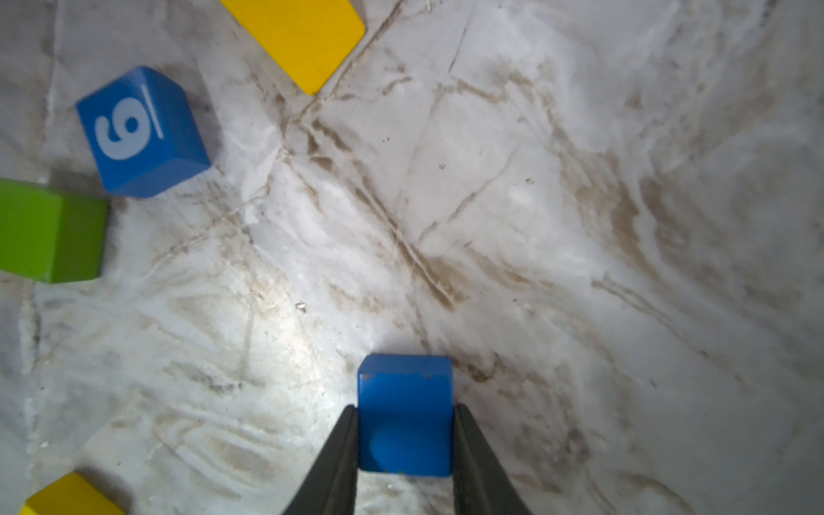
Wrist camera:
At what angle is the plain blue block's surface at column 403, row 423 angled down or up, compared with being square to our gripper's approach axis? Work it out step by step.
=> Normal (right, down, forward): (-0.06, 0.06, -1.00)
Fingers: (-0.03, -0.46, 0.89)
Result: up by 24°
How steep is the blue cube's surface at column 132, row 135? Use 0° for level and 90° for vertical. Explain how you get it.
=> Normal (right, down, forward): (-0.09, 0.06, -0.99)
Up: (-0.08, 0.05, -1.00)
Result: 0°
